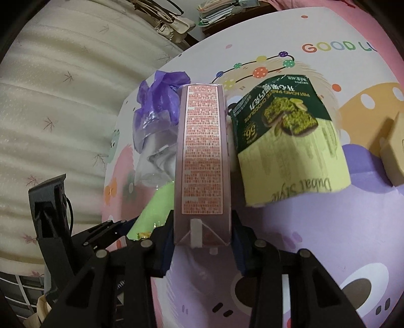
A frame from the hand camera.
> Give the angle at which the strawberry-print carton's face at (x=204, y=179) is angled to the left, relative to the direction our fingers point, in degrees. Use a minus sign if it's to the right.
1
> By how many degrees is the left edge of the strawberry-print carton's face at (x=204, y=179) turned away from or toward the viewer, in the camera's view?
0 degrees
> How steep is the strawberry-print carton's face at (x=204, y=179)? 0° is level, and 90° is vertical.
38 degrees
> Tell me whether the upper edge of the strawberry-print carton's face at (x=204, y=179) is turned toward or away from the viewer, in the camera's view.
Away from the viewer
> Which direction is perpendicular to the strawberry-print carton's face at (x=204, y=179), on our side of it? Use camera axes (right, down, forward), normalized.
[-0.01, -0.36, -0.93]
